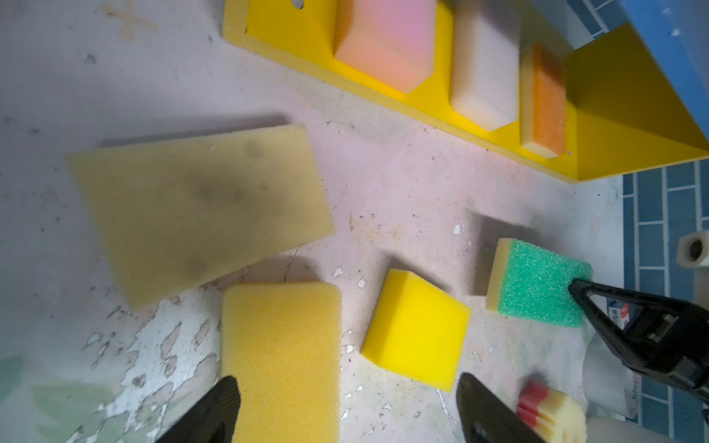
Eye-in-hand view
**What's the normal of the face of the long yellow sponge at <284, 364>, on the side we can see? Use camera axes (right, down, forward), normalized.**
x=0.50, y=-0.11, z=-0.86

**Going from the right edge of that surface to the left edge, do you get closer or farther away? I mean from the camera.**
closer

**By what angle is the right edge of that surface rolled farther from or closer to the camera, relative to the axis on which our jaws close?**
28 degrees farther

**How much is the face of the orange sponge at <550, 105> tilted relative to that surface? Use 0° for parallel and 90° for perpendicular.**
4 degrees

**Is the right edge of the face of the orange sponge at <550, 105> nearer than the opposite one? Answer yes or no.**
no

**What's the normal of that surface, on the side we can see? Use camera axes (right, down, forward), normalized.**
x=0.46, y=-0.07, z=-0.89

